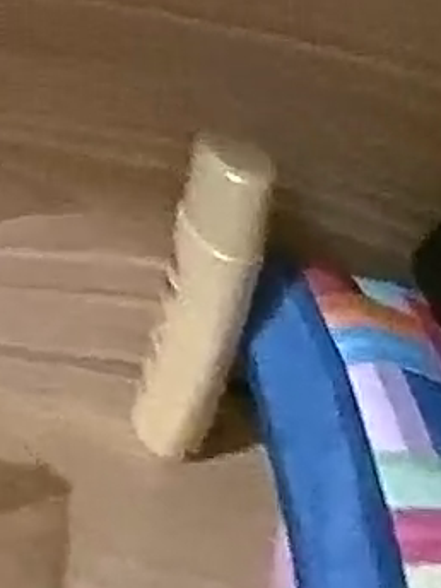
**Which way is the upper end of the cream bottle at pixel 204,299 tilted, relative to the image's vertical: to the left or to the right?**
right

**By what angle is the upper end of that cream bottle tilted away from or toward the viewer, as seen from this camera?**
28° toward

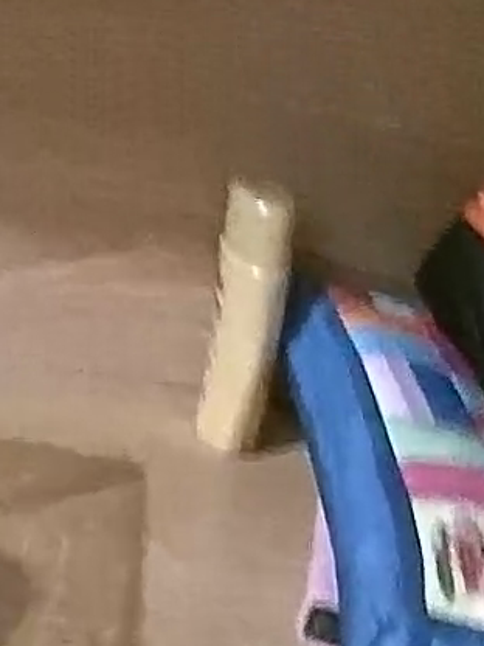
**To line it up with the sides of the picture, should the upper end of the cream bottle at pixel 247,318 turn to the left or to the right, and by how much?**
turn it 8° left

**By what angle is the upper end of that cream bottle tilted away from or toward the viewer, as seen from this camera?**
24° toward

